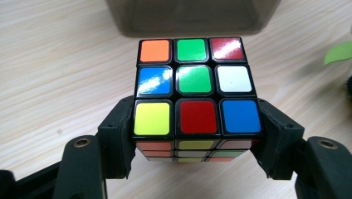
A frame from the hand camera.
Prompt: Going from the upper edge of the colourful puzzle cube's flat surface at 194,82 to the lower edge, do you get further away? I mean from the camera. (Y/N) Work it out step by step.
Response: Normal (right, down, forward): (-0.04, -0.46, -0.89)
Result: N

